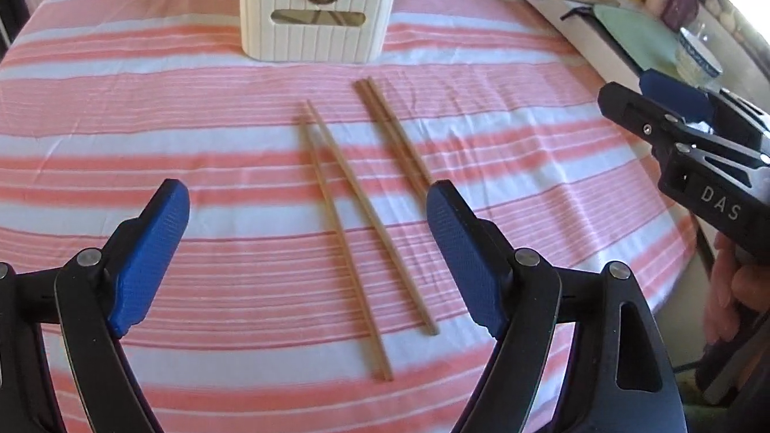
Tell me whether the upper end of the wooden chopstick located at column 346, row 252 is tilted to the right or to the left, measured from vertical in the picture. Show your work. Ends: upper column 302, row 120; lower column 391, row 381
Result: To the left
